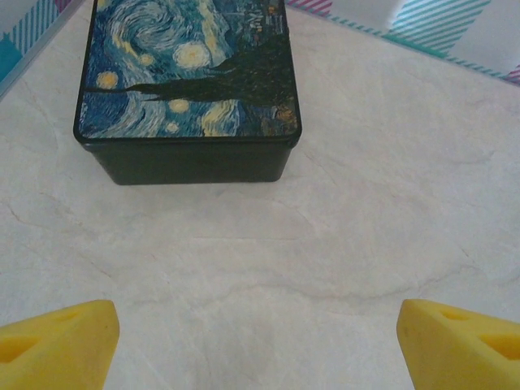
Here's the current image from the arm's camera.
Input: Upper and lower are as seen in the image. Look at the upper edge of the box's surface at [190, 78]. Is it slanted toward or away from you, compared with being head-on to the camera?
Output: away
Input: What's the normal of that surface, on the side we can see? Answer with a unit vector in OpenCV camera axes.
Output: [0.11, -0.36, -0.93]
